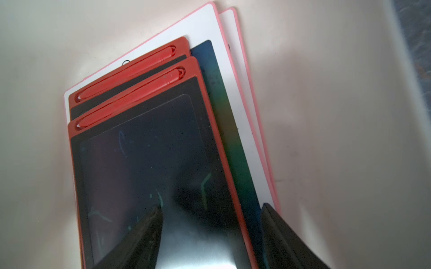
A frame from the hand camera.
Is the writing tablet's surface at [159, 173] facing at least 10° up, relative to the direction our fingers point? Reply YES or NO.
YES
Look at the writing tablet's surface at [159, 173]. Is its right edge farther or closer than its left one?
Closer.
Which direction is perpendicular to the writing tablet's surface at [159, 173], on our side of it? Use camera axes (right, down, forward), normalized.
[-0.25, -0.05, -0.97]
